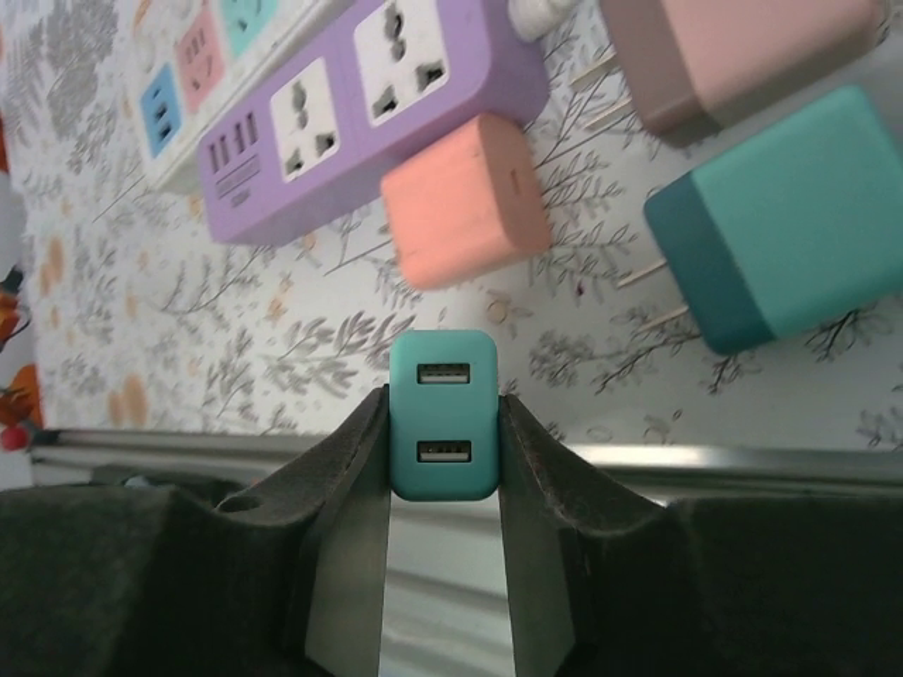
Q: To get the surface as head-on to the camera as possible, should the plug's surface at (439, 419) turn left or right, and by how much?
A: turn it 4° left
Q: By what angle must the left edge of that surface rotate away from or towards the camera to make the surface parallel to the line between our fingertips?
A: turn it 5° away from the camera
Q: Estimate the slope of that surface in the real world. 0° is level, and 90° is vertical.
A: 46°
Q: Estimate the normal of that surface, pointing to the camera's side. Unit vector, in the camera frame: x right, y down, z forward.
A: [0.09, -0.12, -0.99]
